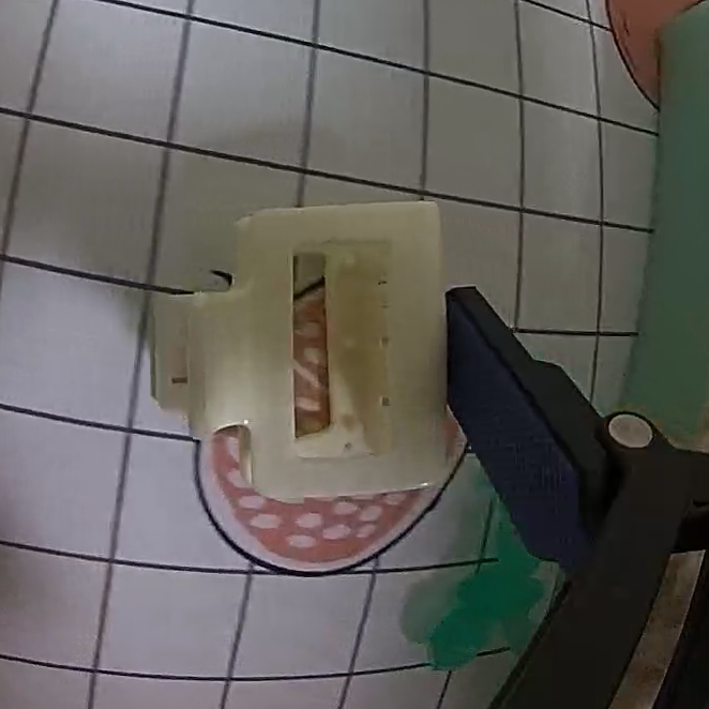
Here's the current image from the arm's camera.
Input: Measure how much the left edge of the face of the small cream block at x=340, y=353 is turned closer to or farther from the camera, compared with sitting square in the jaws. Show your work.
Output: Normal (right, down, forward): (0.25, 0.08, -0.97)
Line between the fingertips: (0.95, -0.05, 0.29)
Result: farther by 3°
